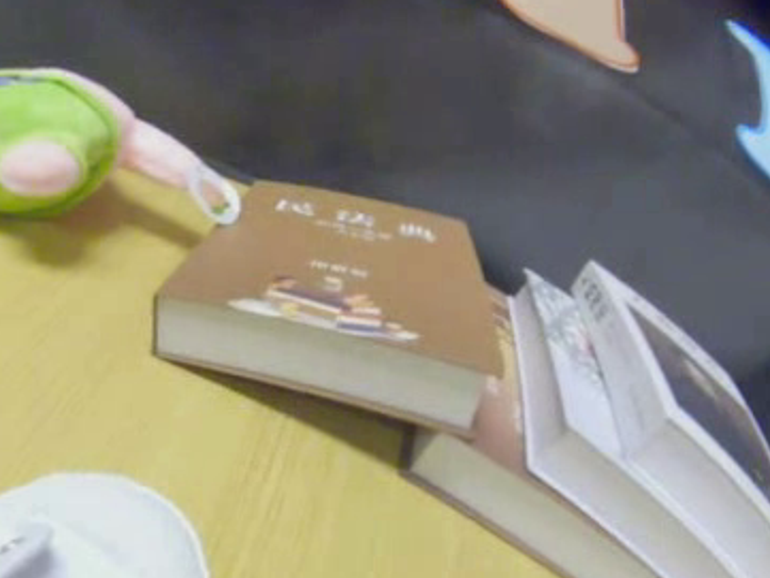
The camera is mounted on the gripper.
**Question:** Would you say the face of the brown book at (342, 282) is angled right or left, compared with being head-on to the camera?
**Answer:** right

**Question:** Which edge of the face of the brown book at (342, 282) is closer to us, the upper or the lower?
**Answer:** lower

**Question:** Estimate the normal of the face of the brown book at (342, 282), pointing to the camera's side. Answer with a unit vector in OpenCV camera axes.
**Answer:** [0.20, -0.90, -0.40]

